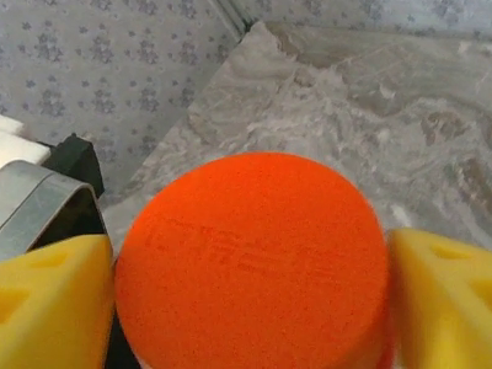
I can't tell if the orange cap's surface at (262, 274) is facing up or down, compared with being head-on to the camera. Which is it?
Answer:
Up.
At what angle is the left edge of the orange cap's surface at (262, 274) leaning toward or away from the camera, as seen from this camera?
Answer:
Away by 4 degrees.
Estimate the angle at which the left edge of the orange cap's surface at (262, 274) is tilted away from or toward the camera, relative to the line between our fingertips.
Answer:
Away by 5 degrees.
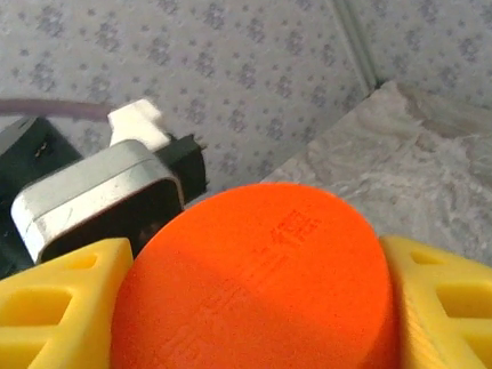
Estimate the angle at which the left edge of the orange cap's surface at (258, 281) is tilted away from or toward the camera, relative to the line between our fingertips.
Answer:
Away by 5 degrees.
